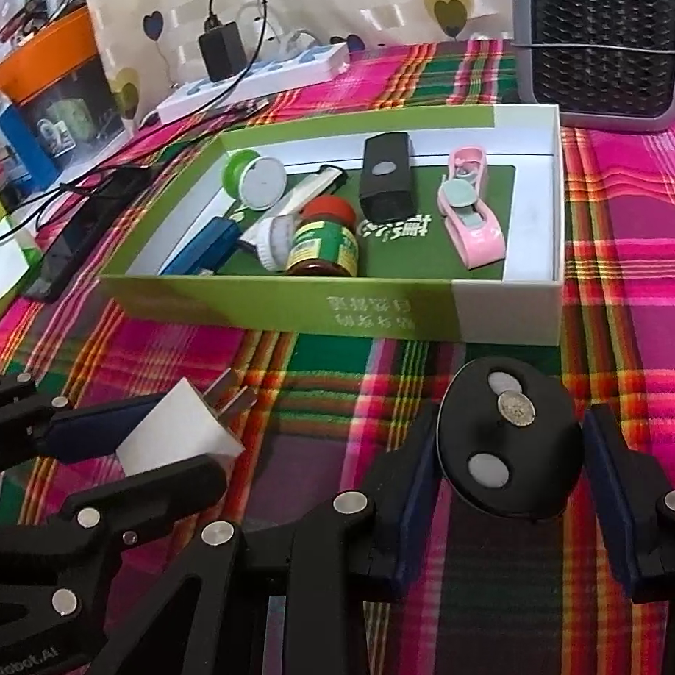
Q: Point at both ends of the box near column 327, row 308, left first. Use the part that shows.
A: column 99, row 296 and column 561, row 317
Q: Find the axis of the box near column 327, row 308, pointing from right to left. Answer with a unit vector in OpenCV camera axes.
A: [-0.90, -0.05, 0.43]
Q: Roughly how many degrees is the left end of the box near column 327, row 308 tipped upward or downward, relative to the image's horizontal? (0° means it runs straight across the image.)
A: Upward by 3 deg.
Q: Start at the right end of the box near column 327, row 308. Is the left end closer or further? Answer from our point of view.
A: Further.
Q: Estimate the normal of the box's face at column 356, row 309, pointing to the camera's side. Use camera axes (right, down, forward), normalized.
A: [-0.30, 0.80, -0.52]
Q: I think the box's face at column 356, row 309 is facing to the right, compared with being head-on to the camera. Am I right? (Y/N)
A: N
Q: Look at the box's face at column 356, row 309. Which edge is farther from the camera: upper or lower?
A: The lower edge.
